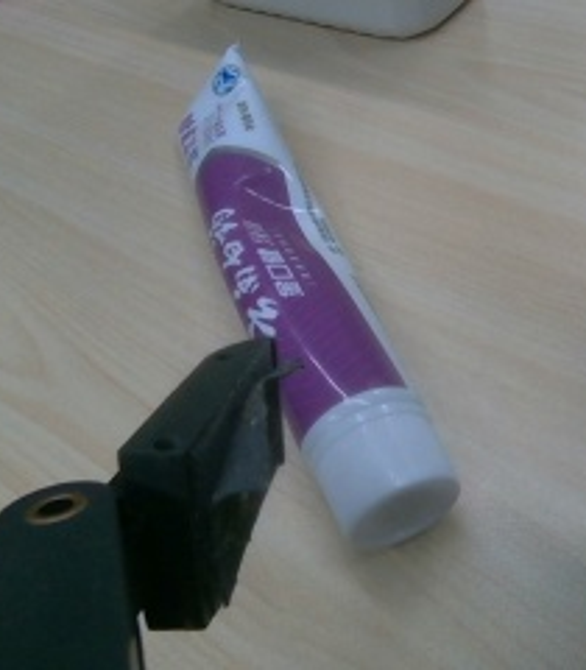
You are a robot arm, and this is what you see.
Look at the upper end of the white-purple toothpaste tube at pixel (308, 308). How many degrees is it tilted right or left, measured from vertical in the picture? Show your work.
Ends: upper (192, 62); lower (414, 534)
Result: 25° left
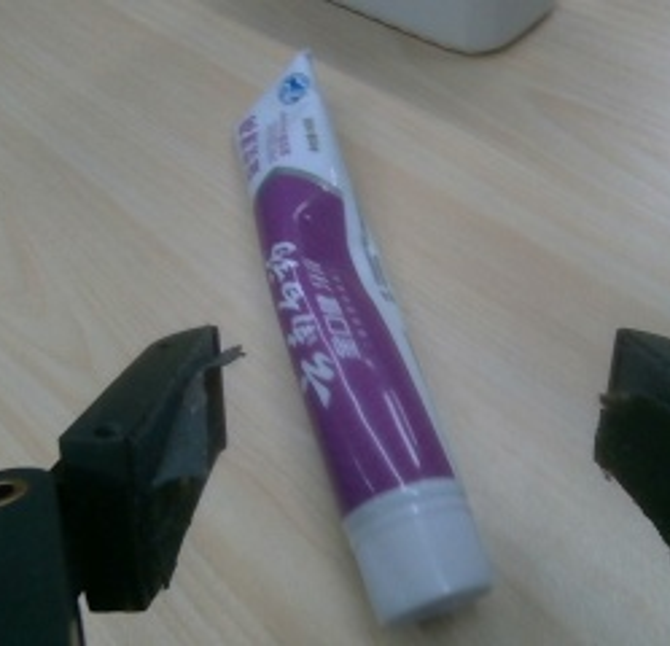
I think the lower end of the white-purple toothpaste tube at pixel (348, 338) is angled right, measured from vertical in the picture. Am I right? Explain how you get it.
Ends: lower (437, 614); upper (261, 67)
Result: yes
